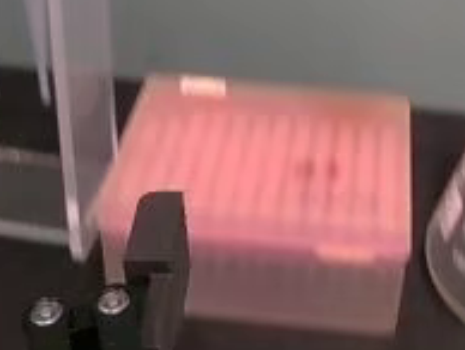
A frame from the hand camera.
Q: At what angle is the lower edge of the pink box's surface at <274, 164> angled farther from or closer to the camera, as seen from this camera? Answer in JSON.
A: {"direction": "closer", "degrees": 47}
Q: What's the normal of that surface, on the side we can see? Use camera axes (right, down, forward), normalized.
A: x=-0.01, y=-0.73, z=-0.69
